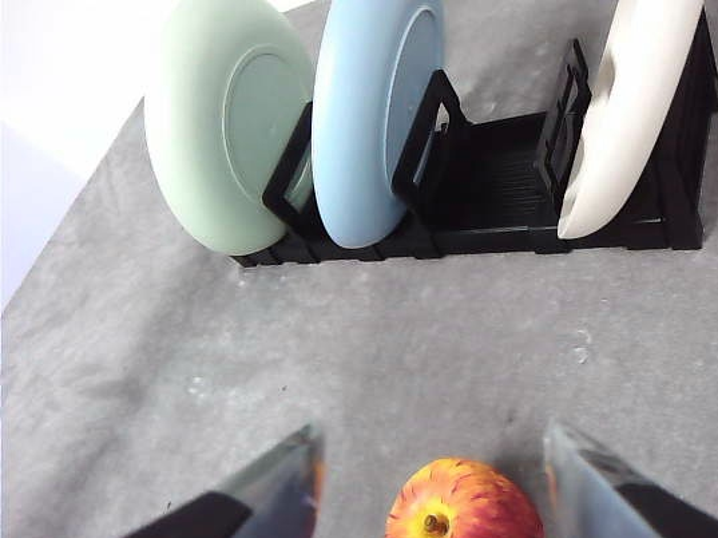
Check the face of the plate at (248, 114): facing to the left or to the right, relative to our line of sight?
Right

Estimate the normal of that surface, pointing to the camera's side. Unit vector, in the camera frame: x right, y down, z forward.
[0.89, 0.16, -0.43]

